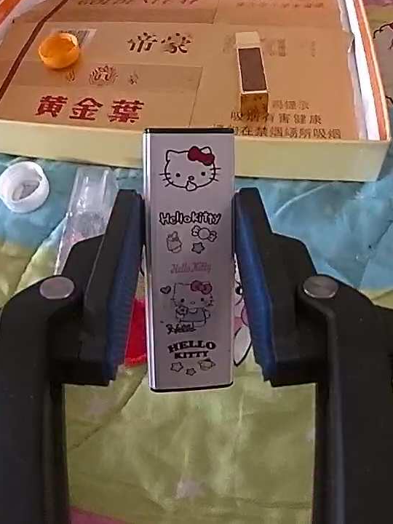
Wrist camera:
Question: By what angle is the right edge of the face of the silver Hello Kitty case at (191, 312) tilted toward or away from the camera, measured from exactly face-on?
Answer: 11 degrees away

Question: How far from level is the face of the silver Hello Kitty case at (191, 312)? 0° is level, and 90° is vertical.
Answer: 45 degrees

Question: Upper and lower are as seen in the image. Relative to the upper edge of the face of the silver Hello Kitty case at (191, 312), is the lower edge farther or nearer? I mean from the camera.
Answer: farther

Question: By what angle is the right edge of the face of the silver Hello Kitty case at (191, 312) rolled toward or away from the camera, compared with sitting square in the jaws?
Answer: 10 degrees away

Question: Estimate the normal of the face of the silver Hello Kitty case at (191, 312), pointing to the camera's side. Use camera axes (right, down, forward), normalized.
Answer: [0.19, 0.26, -0.95]

